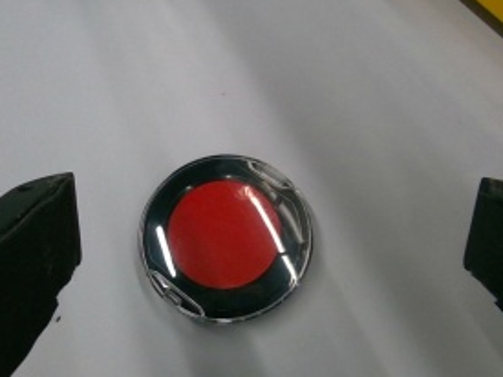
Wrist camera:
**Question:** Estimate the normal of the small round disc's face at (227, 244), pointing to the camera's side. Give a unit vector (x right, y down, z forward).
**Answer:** [0.03, -0.39, -0.92]

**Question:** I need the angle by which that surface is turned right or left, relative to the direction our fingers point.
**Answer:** left by 2°

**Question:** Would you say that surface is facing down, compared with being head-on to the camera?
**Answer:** no

